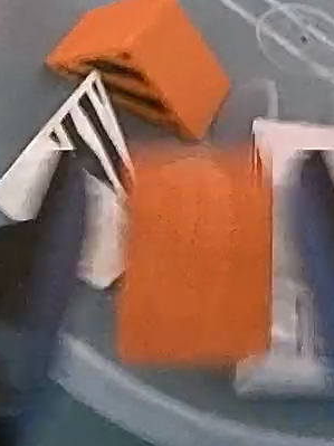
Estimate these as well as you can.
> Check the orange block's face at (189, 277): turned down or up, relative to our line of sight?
down
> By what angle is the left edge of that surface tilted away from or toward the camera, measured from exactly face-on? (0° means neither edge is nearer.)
away by 11°
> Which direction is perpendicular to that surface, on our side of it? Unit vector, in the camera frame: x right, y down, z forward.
[-0.20, 0.31, -0.93]
